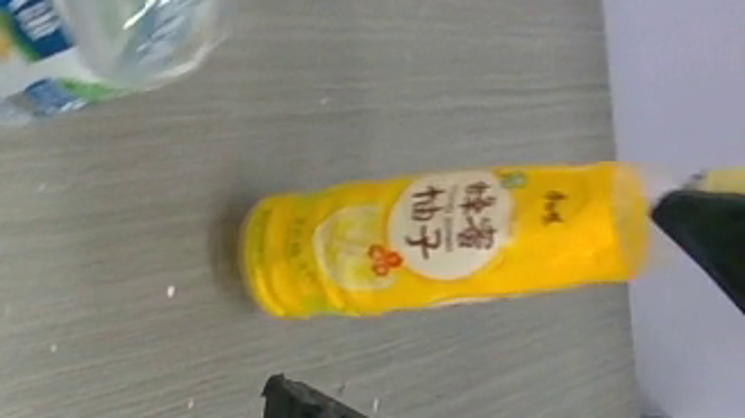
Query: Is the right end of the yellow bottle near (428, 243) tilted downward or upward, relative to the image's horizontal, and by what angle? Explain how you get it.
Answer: Ends: right (651, 220); left (240, 262)
Result: 6 deg up
